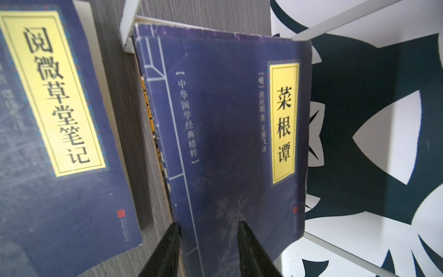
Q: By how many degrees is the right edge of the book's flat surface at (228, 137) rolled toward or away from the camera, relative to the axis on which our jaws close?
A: Away by 29 deg.
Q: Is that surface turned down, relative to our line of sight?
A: Yes.
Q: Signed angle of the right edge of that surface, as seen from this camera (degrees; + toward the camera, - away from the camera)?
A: -36
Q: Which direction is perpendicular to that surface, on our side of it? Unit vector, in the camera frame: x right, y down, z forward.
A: x=0.55, y=0.13, z=-0.82
